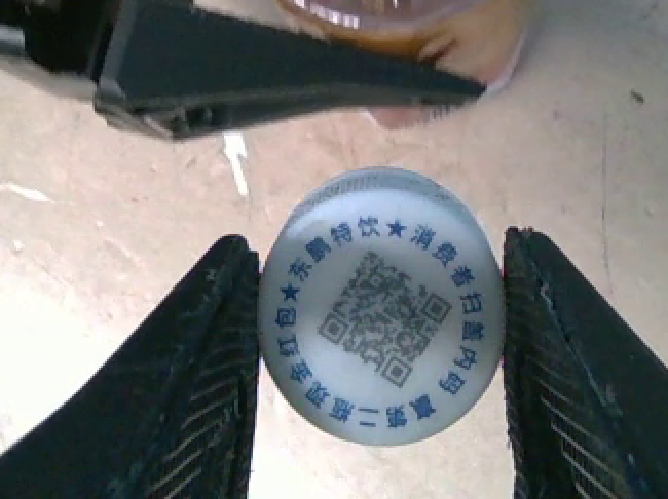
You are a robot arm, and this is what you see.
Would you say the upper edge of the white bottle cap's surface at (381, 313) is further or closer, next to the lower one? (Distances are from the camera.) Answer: Closer.
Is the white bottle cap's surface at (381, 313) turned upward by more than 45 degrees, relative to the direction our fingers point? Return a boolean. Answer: False
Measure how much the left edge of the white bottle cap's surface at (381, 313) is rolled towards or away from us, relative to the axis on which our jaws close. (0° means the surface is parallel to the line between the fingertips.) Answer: 3 degrees towards us.
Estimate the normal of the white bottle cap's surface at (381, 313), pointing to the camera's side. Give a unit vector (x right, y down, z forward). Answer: x=-0.02, y=0.26, z=-0.96
